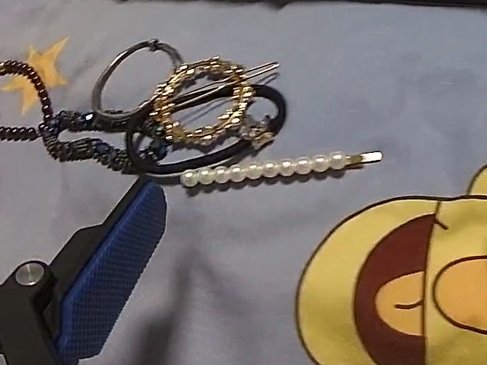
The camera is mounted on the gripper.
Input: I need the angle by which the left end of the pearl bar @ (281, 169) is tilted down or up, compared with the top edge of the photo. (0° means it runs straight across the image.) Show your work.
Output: Ends: left (180, 179); right (382, 155)
Result: Down by 7 deg.
